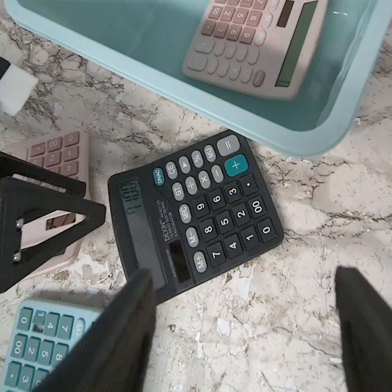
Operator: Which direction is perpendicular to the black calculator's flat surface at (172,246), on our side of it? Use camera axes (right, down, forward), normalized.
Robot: [-0.20, -0.13, -0.97]
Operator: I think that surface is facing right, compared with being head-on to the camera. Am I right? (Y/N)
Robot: N
